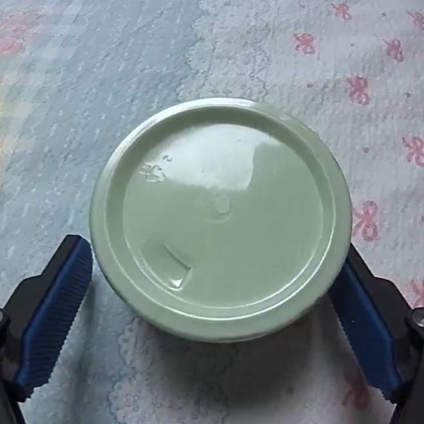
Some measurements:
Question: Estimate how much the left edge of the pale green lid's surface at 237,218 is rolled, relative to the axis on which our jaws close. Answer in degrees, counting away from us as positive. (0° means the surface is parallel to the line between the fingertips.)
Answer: 3

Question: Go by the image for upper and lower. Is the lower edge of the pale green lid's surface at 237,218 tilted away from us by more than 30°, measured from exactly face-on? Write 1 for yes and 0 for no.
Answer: 0

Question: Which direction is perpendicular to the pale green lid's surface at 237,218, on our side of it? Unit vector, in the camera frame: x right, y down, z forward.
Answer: (-0.02, -0.28, -0.96)

